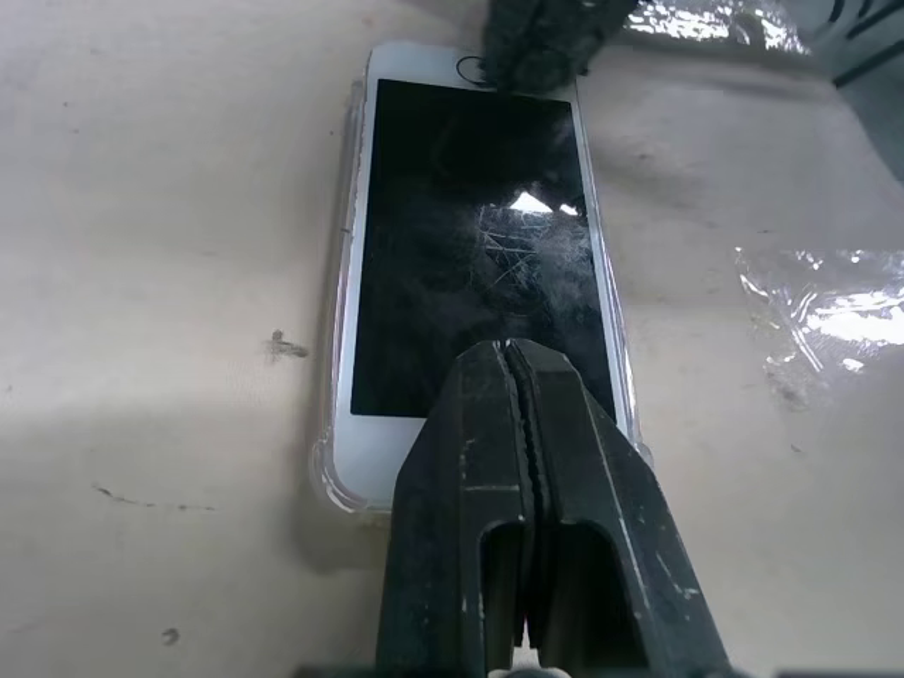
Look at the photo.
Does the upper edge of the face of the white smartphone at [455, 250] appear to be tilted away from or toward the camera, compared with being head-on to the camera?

Away.

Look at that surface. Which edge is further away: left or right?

Right.

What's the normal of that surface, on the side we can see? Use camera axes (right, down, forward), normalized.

[0.17, -0.46, -0.87]

